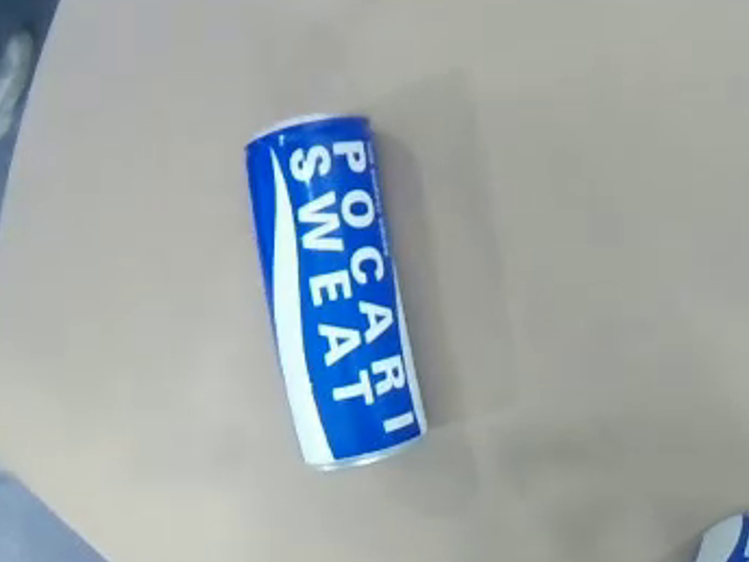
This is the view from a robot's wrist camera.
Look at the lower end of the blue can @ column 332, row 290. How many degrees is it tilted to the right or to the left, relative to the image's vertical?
right by 12 degrees
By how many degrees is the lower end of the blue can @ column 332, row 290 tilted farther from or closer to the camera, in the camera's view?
closer by 1 degree
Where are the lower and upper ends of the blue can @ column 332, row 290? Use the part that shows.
column 371, row 461 and column 301, row 118
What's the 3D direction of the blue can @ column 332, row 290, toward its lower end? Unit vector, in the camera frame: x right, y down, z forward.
(0.21, 0.98, -0.01)
